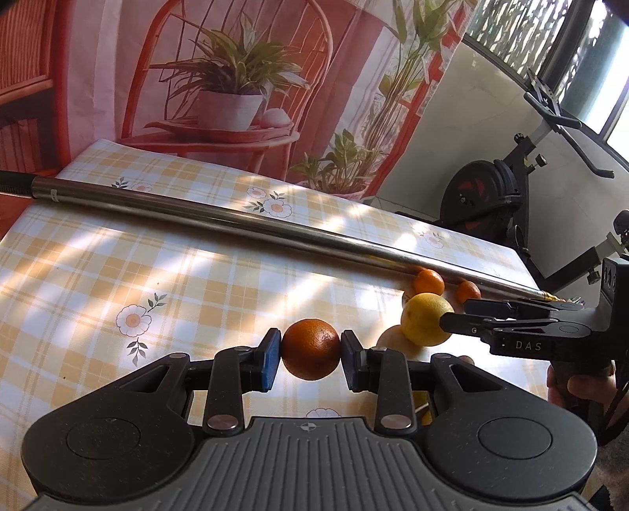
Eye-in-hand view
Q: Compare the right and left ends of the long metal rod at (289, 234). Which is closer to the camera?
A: the left end
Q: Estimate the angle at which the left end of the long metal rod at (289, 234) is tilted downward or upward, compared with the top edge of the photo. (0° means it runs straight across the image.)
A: upward by 12°
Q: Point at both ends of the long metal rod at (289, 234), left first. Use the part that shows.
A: (30, 186) and (547, 299)
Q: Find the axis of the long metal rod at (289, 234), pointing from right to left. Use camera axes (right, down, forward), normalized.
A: [-0.94, -0.20, -0.26]
